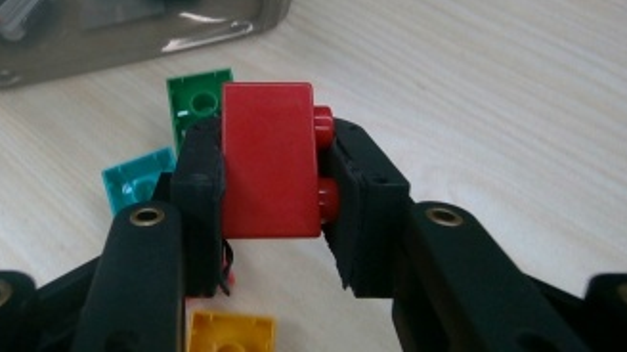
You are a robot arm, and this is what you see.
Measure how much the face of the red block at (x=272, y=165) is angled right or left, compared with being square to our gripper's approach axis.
Left by 3°

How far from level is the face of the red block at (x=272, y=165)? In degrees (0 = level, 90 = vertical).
9°

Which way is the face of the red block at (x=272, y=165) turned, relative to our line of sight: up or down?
Up

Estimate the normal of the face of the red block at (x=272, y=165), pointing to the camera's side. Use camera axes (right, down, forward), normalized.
(0.14, -0.17, -0.98)

